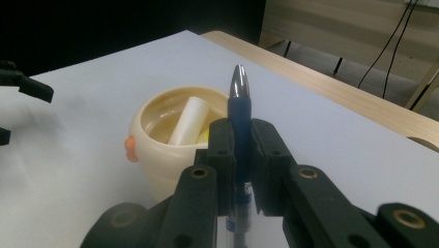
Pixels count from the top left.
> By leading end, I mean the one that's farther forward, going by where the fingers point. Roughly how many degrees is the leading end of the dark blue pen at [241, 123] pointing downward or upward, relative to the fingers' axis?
upward by 70 deg
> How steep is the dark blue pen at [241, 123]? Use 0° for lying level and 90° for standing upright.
46 deg
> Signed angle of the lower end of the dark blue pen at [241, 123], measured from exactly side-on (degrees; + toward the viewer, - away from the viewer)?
1
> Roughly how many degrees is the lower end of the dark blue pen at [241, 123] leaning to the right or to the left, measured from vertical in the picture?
to the right by 4 deg
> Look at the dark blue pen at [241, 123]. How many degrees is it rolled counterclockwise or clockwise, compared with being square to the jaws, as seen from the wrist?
counterclockwise by 4 deg
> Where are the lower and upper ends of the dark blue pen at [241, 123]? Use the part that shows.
[245, 182] and [237, 65]
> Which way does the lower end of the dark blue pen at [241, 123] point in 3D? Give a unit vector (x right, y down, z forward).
(0.06, 1.00, -0.03)
